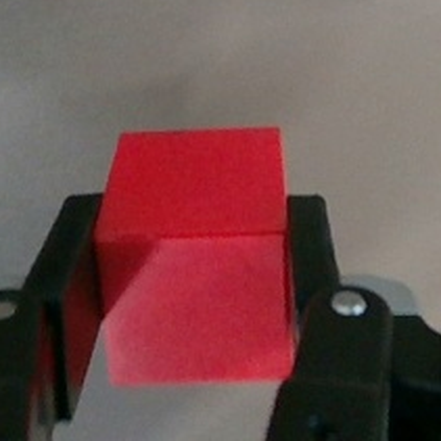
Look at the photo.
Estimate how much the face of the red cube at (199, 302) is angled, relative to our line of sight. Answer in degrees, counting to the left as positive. 8
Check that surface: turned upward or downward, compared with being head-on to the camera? down
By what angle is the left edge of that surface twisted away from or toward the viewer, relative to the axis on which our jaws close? 4 degrees away
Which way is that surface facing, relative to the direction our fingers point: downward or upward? down
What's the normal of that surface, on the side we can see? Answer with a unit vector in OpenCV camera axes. x=-0.09, y=0.57, z=-0.82
